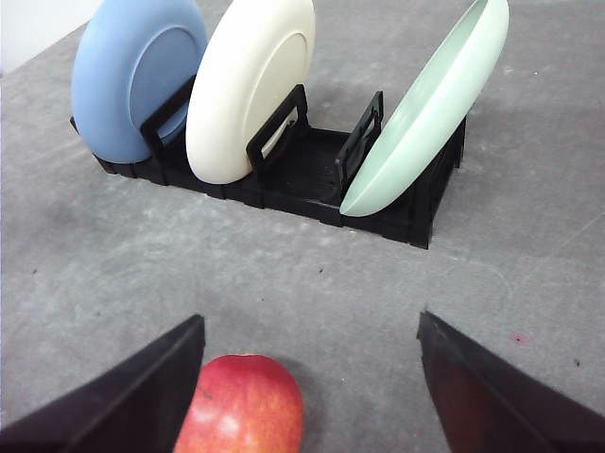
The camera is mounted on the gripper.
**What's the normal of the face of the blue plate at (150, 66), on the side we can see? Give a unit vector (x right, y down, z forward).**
x=0.87, y=0.45, z=-0.19

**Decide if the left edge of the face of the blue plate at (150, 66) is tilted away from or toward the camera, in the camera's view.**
toward

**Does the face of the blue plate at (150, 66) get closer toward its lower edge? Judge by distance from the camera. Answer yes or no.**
no

